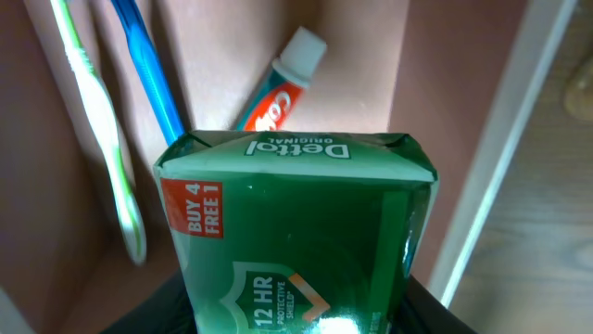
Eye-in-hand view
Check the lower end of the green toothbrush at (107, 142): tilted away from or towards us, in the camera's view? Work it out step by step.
Ends: lower (144, 262); upper (63, 0)
Axis, upper to lower (right, down, forward): x=-0.03, y=0.87, z=0.49
Result: away from us
